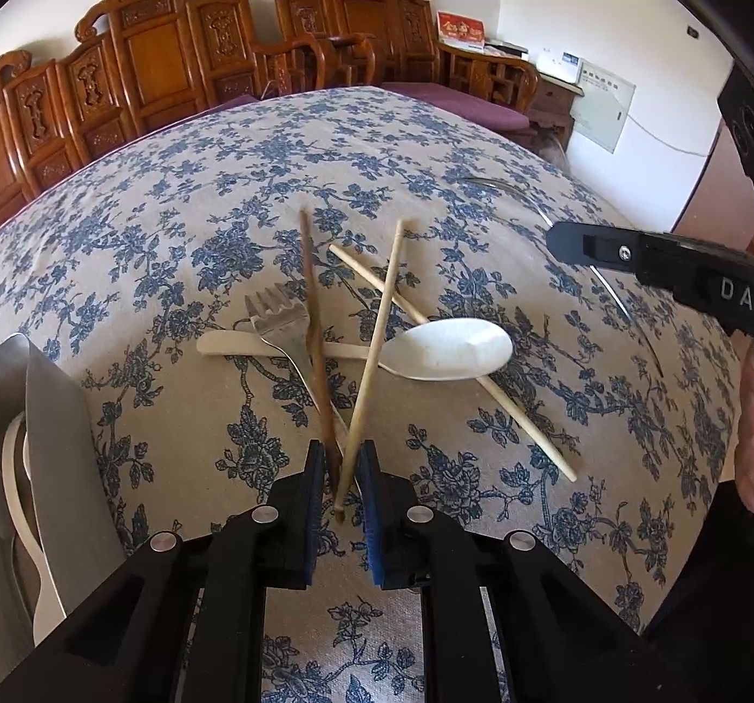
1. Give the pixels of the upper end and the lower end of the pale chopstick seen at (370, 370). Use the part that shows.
(402, 220) and (333, 520)
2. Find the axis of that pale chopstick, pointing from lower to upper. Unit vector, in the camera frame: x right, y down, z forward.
[0.18, -0.79, 0.58]
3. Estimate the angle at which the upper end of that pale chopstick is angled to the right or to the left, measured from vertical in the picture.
13° right
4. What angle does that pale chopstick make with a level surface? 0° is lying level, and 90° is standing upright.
2°
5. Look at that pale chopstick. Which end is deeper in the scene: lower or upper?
Upper
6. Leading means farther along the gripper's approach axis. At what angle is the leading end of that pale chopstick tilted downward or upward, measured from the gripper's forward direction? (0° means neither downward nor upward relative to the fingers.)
42° up
